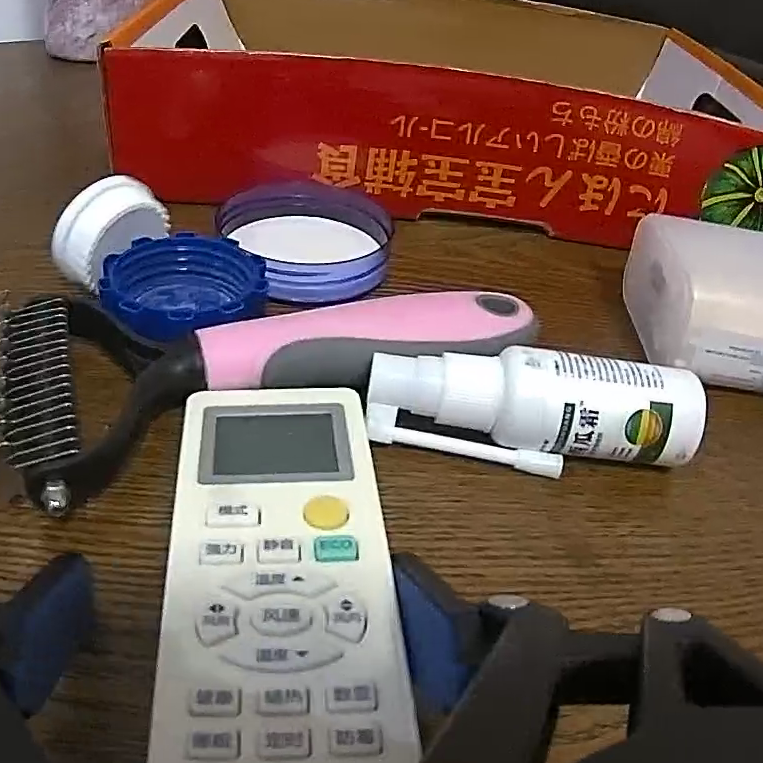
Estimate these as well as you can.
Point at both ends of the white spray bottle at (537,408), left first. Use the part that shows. (367,399) and (705,417)
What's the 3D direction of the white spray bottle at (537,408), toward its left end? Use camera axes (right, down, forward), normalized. [-1.00, -0.05, 0.04]
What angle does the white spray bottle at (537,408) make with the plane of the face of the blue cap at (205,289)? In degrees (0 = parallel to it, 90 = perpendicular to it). 9°
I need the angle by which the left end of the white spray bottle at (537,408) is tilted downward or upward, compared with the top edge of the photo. 3° up
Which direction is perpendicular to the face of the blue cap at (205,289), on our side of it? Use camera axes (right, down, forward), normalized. [0.16, -0.68, -0.72]
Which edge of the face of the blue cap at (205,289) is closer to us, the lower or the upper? lower
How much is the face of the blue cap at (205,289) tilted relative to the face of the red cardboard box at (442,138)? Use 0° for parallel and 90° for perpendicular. 85°
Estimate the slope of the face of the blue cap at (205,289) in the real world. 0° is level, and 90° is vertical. 8°
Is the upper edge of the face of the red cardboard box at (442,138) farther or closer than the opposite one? closer
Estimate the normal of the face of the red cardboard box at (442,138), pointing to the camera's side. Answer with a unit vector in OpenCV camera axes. [0.00, 0.67, -0.75]
